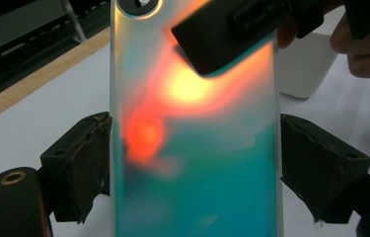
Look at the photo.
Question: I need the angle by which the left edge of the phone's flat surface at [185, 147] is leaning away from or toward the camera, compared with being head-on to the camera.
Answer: 0°.

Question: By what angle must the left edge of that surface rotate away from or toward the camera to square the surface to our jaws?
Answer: Turn it toward the camera by 3°.

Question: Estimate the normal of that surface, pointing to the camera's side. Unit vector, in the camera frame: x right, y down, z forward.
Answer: (0.00, -0.04, -1.00)

